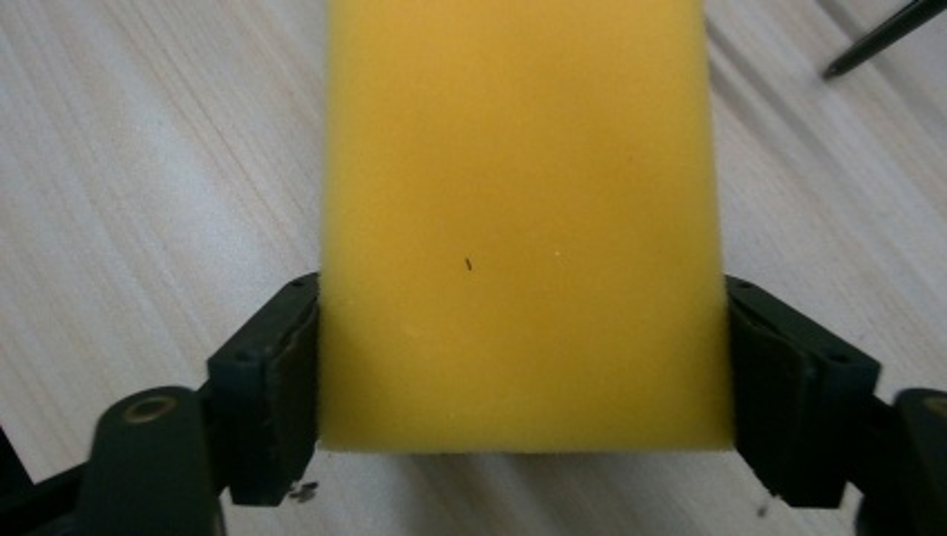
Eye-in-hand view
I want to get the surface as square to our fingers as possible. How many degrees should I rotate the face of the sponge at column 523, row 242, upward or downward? turn it down by 23 degrees
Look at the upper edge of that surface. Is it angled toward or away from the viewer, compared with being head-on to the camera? away
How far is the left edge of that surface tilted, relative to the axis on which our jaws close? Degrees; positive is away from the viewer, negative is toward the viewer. 0
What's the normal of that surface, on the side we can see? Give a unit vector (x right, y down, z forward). (0.00, -0.10, -0.99)
